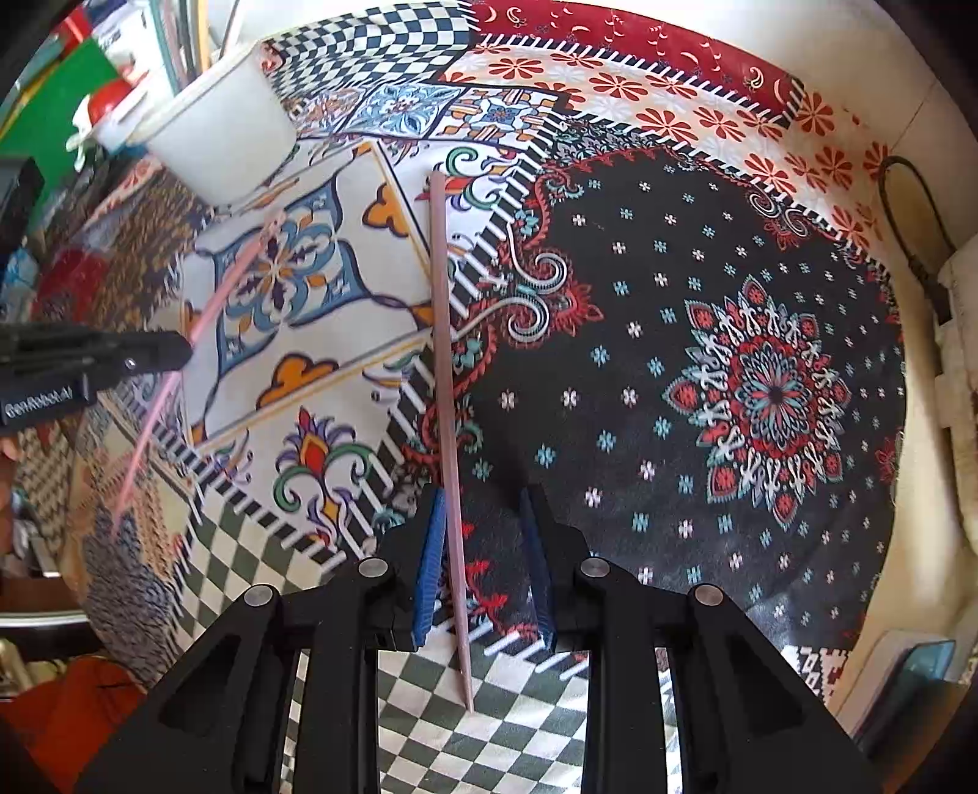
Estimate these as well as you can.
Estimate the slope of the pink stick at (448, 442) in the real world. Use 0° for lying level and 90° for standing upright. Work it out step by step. Ends: upper (437, 171); lower (470, 711)
Axis, lower to upper (right, down, forward): (-0.08, -0.96, 0.26)
Up: (-0.10, -0.24, -0.96)
Result: 0°
